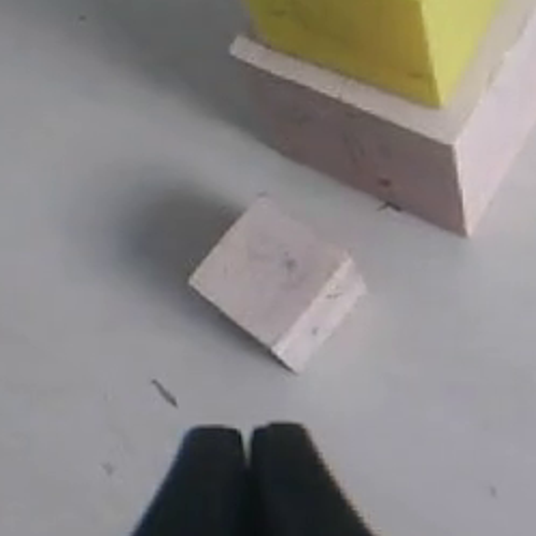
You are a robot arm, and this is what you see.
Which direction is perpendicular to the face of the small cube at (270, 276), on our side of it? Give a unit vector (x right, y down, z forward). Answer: x=-0.22, y=-0.30, z=-0.93
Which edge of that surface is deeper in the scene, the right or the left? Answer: The left edge.
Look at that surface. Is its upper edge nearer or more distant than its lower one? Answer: More distant.
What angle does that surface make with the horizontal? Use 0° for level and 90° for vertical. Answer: 1 deg.
